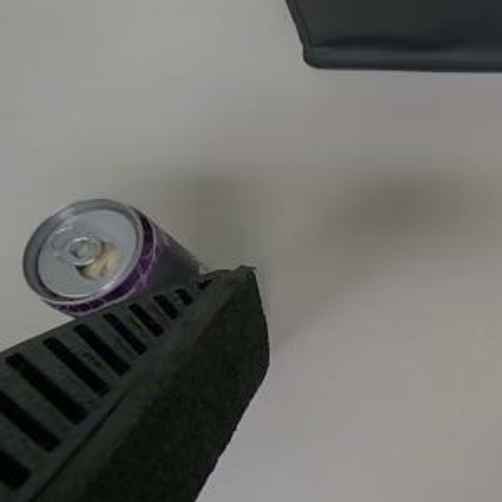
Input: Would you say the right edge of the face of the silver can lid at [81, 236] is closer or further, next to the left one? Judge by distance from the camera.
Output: Closer
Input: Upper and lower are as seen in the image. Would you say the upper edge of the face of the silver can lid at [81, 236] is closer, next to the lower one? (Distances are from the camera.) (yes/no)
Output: No
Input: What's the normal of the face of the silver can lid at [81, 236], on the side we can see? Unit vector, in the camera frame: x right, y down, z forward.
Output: x=-0.34, y=-0.38, z=-0.86
